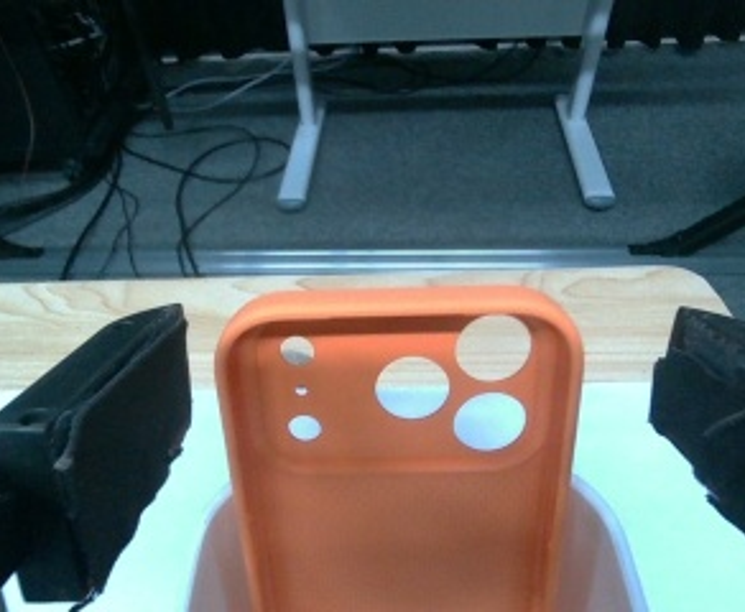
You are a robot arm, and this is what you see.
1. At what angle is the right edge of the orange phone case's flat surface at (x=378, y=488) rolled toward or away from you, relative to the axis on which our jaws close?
1 degree toward.
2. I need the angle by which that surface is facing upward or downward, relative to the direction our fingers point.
1 degree down.
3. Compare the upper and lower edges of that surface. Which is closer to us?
Upper.
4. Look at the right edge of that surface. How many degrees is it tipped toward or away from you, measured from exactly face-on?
0 degrees.
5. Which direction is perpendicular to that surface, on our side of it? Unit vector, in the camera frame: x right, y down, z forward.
(-0.01, 0.33, -0.94)
